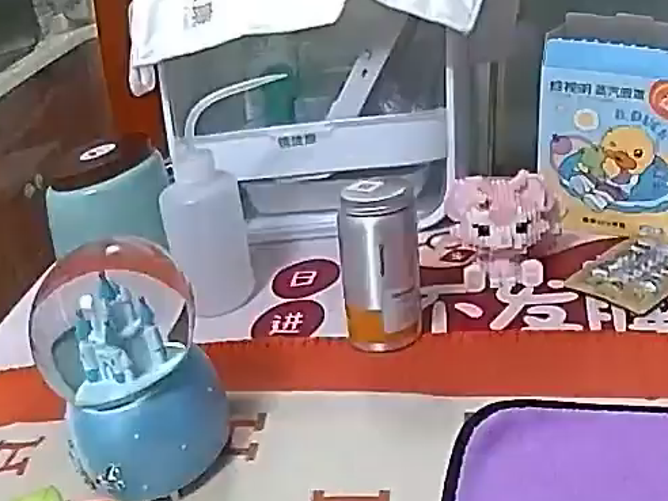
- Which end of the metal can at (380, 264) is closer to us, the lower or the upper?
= upper
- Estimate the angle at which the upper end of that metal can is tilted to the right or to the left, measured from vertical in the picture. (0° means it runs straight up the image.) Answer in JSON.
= {"direction": "left", "degrees": 4}
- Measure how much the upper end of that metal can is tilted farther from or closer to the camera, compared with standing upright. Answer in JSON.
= {"direction": "farther", "degrees": 7}
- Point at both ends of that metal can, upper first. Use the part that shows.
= (375, 178) and (388, 351)
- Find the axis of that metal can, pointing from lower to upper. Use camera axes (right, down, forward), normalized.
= [-0.12, -0.94, -0.33]
